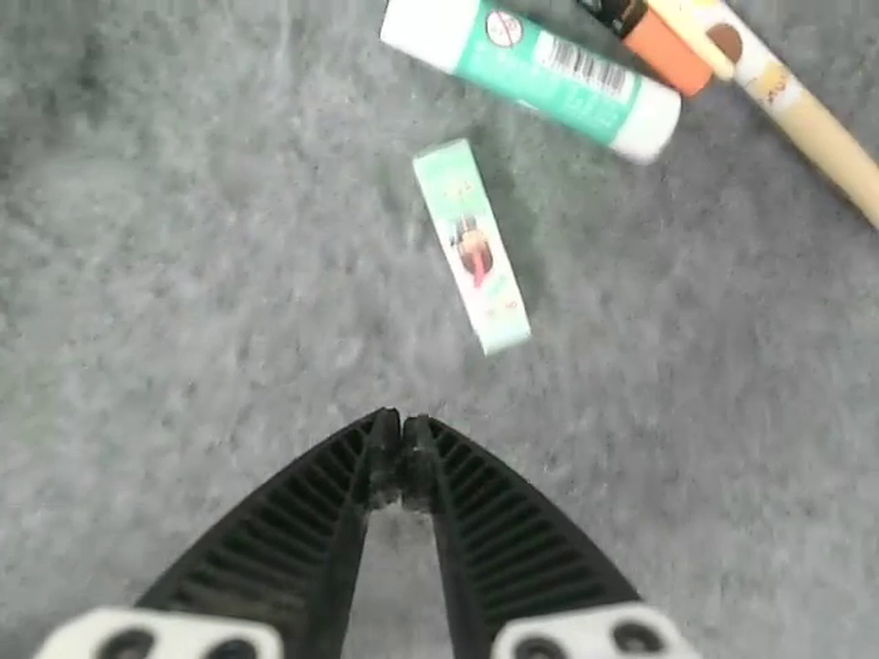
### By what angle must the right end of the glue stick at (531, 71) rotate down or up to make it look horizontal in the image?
turn it up by 23°

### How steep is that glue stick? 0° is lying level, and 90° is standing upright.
1°

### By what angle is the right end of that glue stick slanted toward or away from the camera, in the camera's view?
away by 6°

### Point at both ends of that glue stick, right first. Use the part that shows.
(673, 131) and (386, 10)

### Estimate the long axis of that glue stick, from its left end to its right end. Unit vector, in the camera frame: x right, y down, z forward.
(0.94, 0.33, 0.12)

